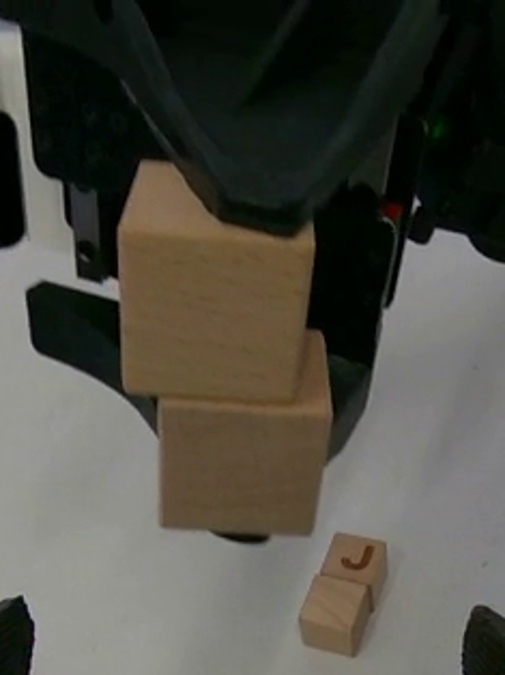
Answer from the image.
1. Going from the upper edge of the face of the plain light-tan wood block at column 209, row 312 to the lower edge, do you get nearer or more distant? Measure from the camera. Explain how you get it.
Normal (right, down, forward): (-0.06, 0.43, -0.90)
Result: more distant
